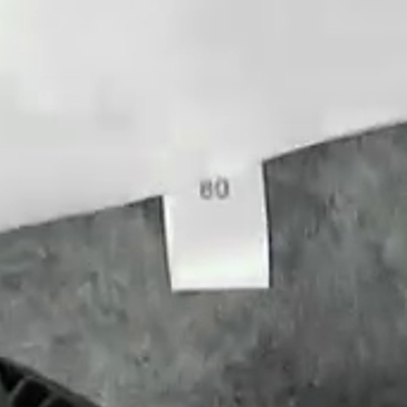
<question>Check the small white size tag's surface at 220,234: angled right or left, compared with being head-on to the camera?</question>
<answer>right</answer>
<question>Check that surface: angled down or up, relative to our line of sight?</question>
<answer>down</answer>
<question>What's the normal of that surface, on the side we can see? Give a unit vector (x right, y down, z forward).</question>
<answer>(0.13, 0.31, -0.94)</answer>
